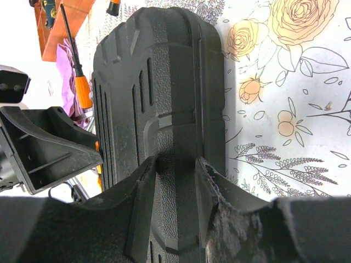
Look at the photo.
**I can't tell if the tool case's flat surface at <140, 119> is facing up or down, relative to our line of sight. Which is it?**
Down.

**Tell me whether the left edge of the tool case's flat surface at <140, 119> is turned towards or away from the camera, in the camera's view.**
Away from the camera.

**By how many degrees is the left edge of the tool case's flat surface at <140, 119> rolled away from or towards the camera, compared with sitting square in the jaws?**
50 degrees away from the camera.

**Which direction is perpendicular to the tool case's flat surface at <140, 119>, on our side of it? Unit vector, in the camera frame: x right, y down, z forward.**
x=-0.78, y=0.11, z=-0.61

